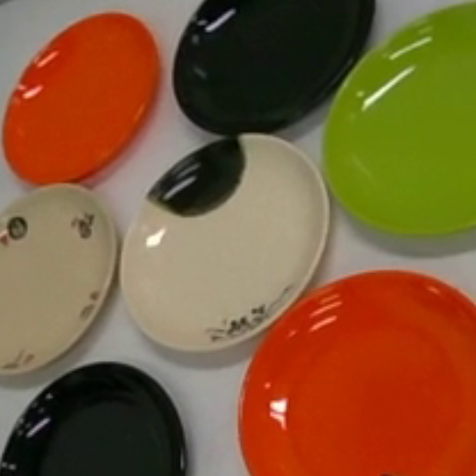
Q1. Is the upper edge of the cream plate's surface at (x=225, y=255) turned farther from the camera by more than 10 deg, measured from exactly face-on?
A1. yes

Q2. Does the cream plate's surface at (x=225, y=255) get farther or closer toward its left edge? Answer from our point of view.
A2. farther

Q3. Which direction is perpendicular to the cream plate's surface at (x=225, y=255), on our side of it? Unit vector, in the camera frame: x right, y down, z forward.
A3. [-0.48, -0.41, -0.77]

